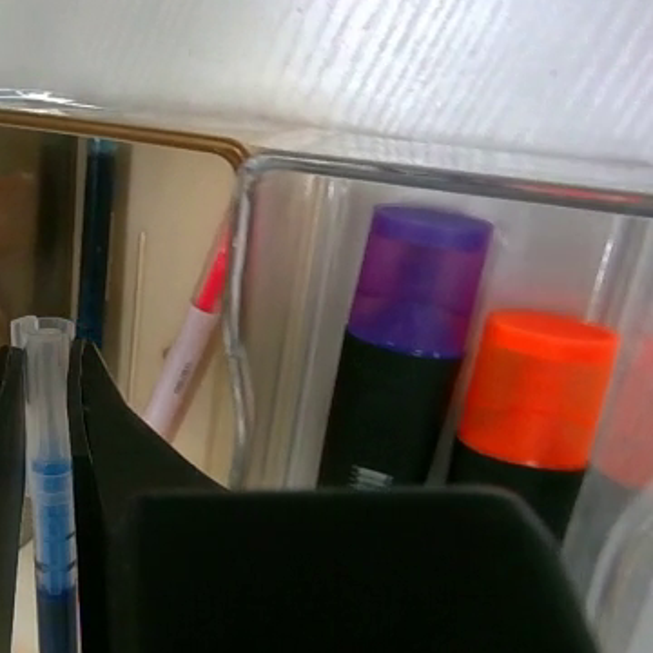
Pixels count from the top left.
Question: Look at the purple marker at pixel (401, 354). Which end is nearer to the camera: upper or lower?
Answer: Upper.

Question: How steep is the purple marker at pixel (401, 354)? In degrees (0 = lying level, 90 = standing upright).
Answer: 2°.

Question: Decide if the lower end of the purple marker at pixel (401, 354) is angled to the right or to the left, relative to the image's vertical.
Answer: Left.

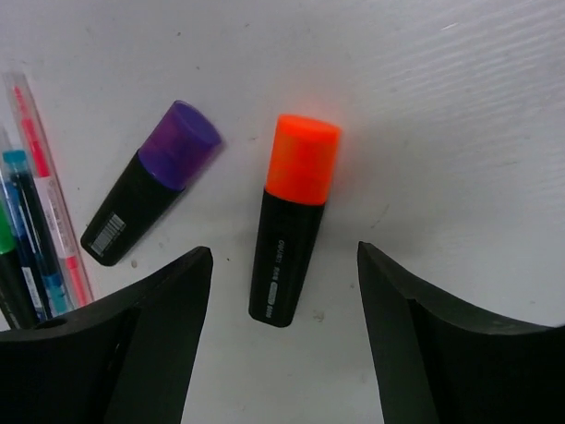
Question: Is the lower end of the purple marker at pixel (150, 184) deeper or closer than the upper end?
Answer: Deeper.

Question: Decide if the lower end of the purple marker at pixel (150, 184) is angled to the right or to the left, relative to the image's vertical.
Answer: Left.

